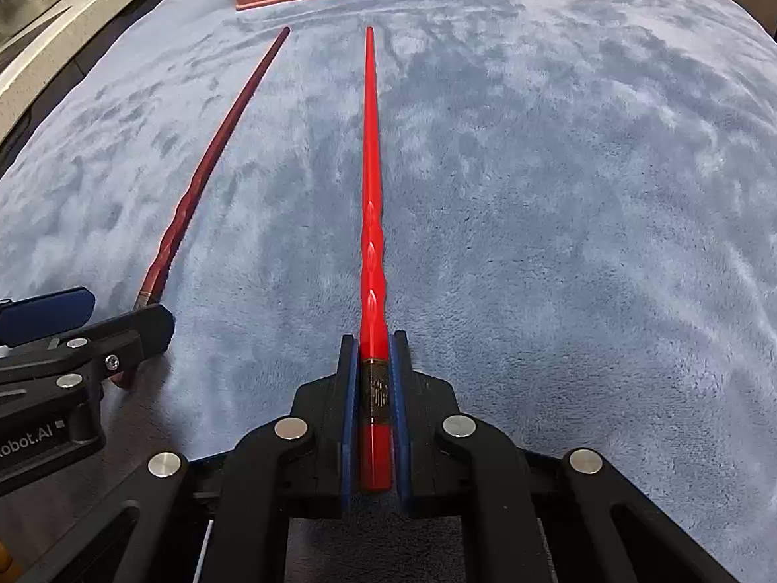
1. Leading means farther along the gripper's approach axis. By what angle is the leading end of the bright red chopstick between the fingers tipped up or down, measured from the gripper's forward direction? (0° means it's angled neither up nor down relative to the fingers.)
41 deg up
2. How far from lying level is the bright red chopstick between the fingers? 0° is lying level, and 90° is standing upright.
1 deg
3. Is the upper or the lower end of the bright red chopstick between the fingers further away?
Upper
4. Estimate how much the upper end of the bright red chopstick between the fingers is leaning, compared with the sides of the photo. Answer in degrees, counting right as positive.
-1
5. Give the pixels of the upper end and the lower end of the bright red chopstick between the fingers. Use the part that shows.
x=369, y=27 and x=376, y=492
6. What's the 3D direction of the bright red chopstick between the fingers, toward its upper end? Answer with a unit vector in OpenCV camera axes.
x=-0.03, y=-0.89, z=0.46
